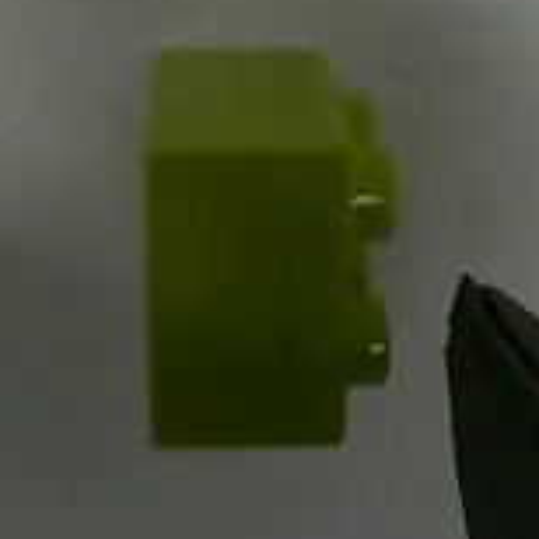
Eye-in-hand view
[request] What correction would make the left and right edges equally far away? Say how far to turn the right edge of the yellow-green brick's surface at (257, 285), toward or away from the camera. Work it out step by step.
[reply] Normal (right, down, forward): [0.07, 0.40, -0.91]
Result: turn it toward the camera by 4°
